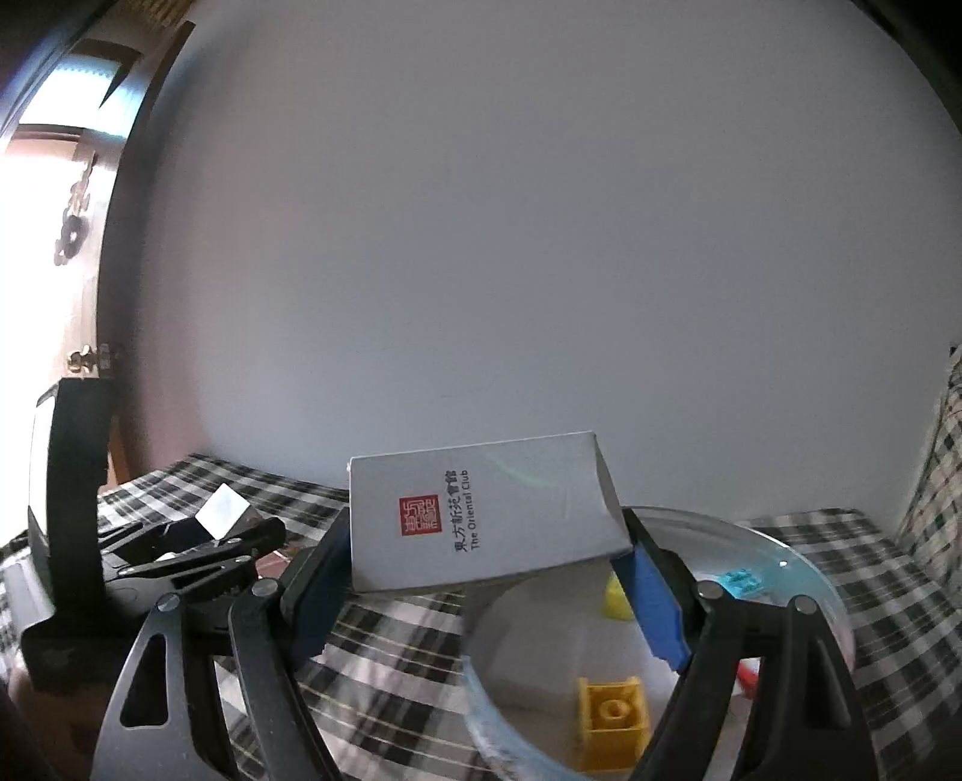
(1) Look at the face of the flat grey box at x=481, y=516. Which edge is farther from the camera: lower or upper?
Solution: upper
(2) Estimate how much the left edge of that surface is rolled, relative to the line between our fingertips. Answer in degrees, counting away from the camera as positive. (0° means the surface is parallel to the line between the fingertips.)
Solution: -1
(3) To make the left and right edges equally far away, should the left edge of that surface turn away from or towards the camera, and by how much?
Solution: turn it 1° away from the camera
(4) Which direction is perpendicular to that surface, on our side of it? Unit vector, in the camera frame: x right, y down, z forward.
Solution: [0.02, -0.65, -0.76]
